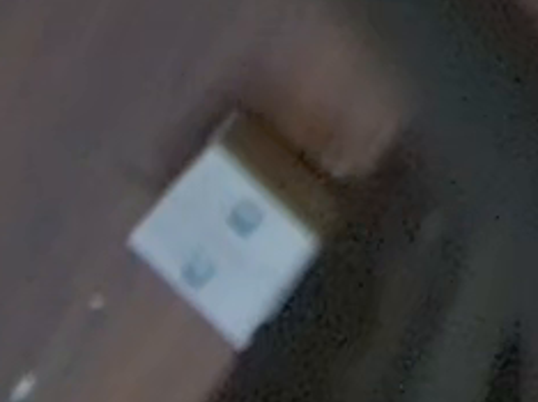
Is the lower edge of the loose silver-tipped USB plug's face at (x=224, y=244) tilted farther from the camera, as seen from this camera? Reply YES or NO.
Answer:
YES
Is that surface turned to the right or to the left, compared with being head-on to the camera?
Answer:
To the left
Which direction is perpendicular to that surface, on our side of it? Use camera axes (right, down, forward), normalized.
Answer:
(-0.40, 0.57, -0.71)
